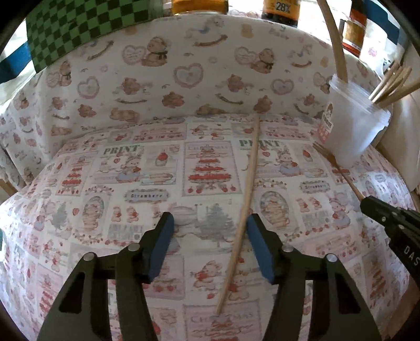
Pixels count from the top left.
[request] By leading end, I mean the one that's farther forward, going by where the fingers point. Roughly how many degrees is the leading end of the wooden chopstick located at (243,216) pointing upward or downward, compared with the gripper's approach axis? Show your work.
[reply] Ends: upper (258,114); lower (217,314)
Axis, lower to upper (right, down, forward): [0.28, -0.74, 0.61]
Fingers: [-0.02, -0.24, 0.97]
Result: 37 deg up
